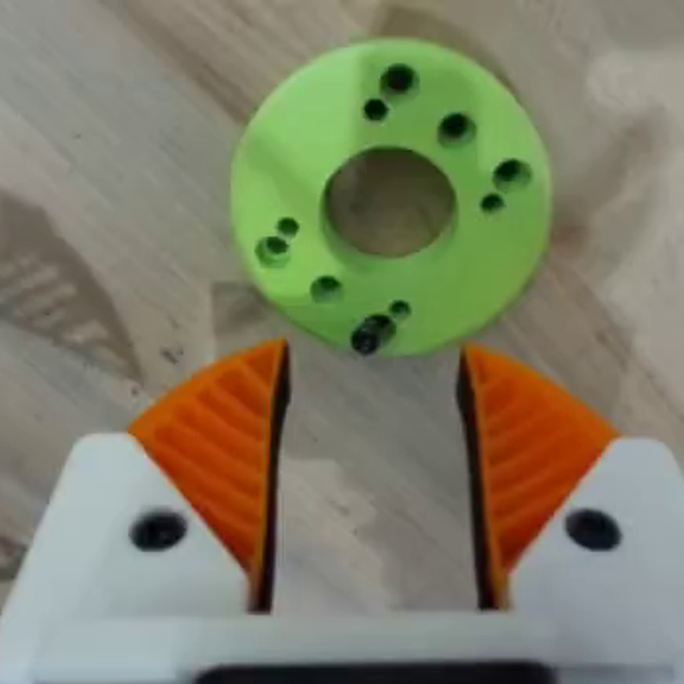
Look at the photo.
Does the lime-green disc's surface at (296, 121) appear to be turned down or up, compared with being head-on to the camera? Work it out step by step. Normal (right, down, forward): x=-0.09, y=0.47, z=-0.88
Result: Down.
